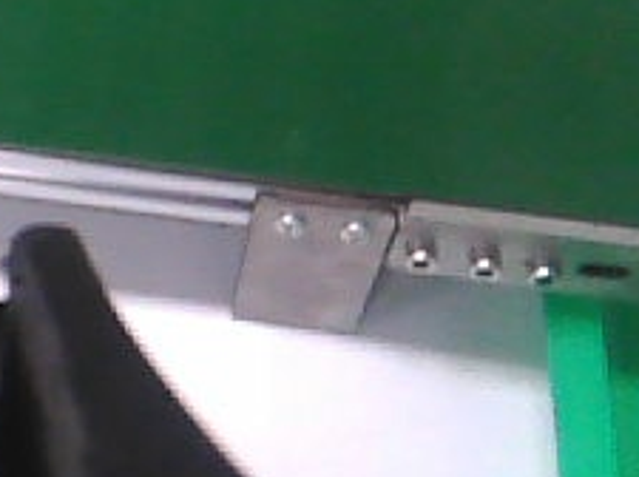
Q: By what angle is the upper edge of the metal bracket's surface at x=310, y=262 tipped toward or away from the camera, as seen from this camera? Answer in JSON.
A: {"direction": "toward", "degrees": 62}
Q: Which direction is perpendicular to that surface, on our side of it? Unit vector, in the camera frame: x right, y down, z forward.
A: (-0.01, 0.87, -0.49)
